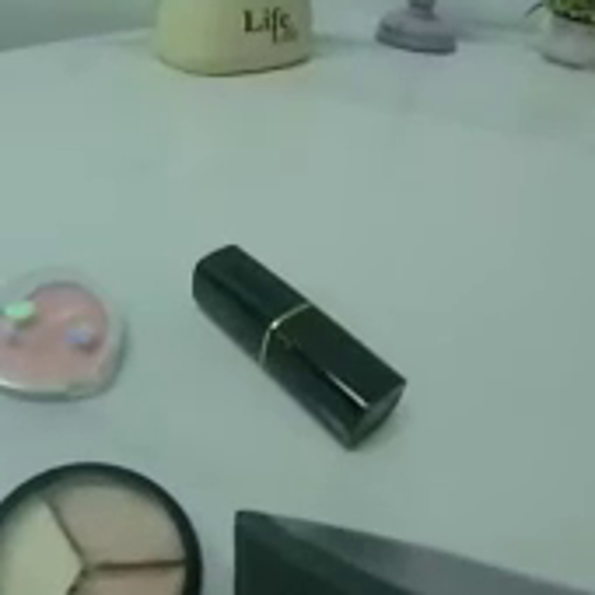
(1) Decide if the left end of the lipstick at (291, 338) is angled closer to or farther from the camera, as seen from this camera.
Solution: Farther
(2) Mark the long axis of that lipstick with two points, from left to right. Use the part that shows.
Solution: (200, 259) and (384, 422)
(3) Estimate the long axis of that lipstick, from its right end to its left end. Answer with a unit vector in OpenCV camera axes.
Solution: (-0.70, -0.57, 0.42)
